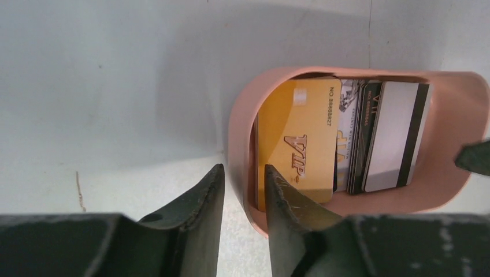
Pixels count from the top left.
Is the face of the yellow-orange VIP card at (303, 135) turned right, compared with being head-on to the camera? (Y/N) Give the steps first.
Normal (right, down, forward): [0.29, 0.26, -0.92]
Result: Y
